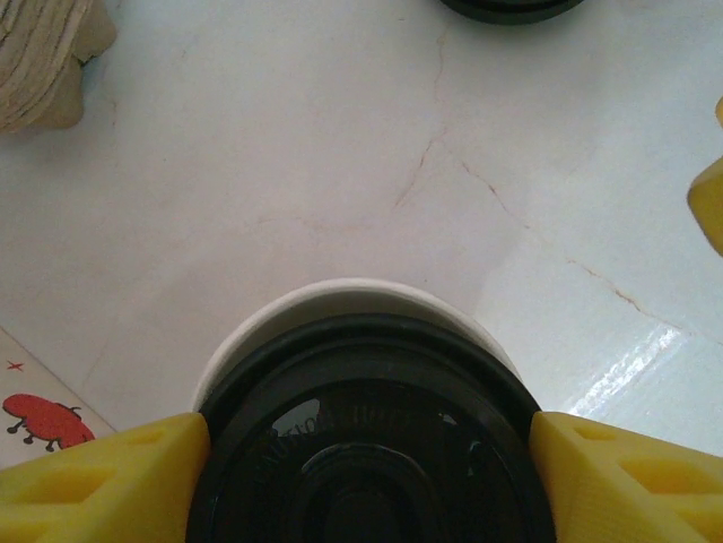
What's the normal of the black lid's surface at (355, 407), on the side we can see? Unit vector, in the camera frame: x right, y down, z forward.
x=-0.01, y=-0.08, z=-1.00

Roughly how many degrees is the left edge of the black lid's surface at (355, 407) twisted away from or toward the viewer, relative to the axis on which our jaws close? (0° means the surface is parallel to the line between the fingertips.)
0 deg

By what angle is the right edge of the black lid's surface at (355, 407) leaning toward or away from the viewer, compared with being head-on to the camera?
2 deg toward the viewer

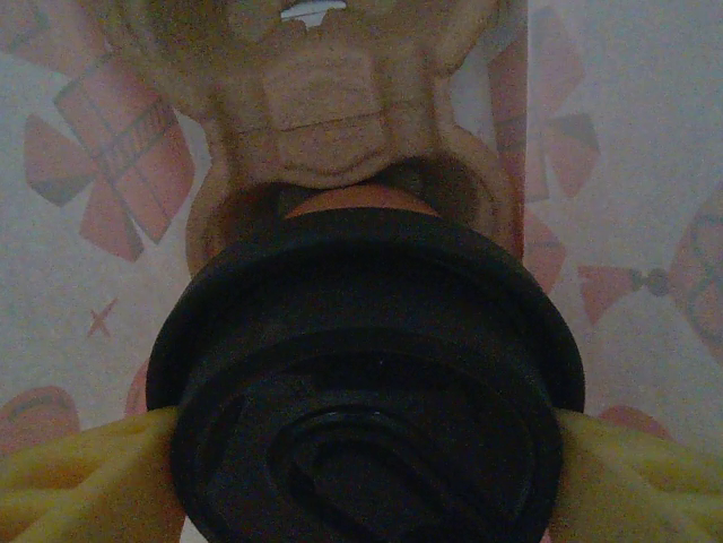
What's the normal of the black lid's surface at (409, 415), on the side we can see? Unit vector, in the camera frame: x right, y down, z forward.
x=0.00, y=0.32, z=-0.95

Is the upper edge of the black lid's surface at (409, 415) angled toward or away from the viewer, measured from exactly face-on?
toward the viewer

